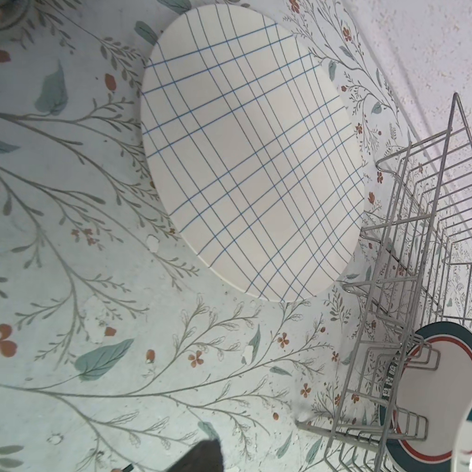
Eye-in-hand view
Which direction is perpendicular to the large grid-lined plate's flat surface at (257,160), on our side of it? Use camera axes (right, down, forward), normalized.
[0.52, -0.12, -0.84]
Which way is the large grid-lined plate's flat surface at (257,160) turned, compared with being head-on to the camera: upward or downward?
upward
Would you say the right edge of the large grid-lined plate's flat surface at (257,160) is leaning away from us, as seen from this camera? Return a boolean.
true
